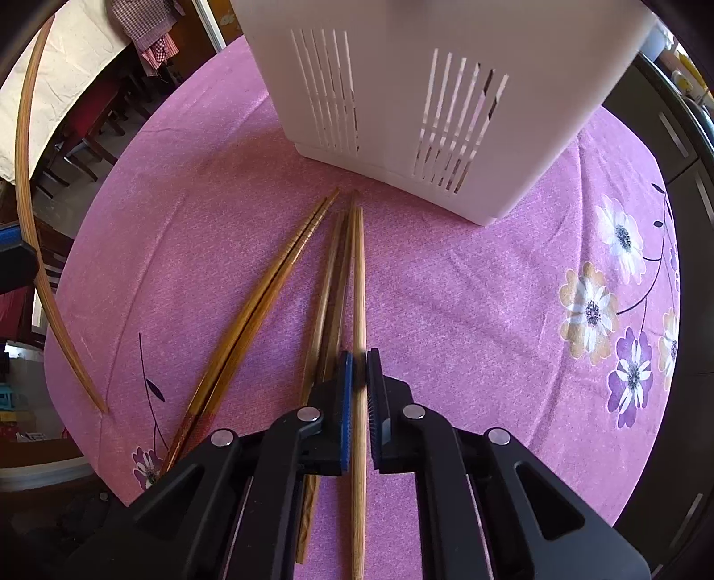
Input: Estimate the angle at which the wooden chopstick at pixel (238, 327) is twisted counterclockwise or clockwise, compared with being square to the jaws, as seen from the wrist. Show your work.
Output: Ends: upper (333, 186); lower (164, 476)
Axis, lower to upper (right, down, forward): [0.52, -0.84, 0.17]
Fingers: [-0.01, -0.24, 0.97]
Result: 34 degrees CW.
